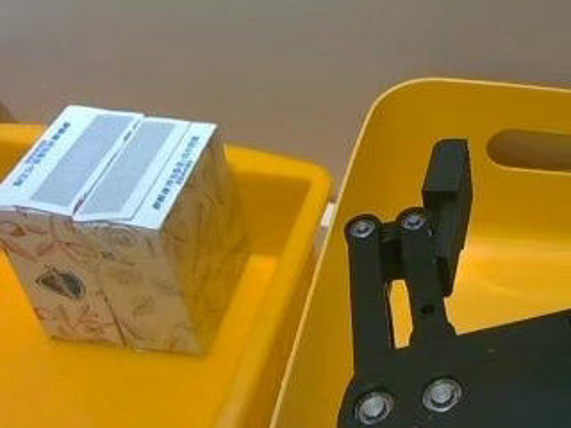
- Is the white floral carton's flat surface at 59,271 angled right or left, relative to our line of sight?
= Left
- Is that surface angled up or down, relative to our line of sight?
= Down
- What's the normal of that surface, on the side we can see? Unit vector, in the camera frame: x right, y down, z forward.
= [-0.34, 0.75, -0.57]
